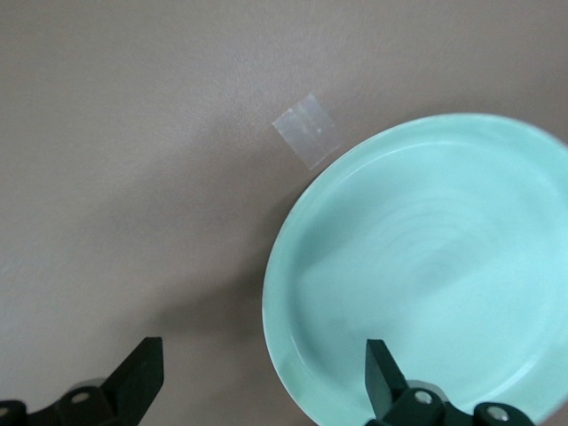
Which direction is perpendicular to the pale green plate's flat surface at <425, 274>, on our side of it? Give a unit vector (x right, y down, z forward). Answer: [0.06, 0.19, -0.98]
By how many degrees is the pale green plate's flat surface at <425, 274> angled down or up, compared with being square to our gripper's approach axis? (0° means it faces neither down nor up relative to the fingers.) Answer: Down by 7 deg.
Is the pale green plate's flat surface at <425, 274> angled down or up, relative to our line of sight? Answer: Down.
